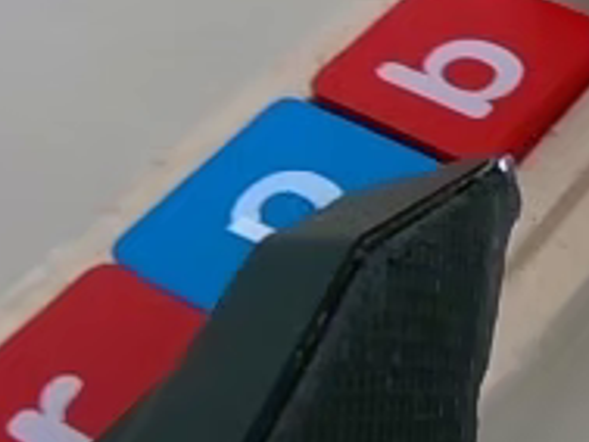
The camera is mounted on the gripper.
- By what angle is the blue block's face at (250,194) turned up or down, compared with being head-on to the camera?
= 44° up
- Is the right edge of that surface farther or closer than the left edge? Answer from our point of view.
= closer
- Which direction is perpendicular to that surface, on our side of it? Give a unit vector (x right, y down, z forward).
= [-0.27, -0.65, -0.71]
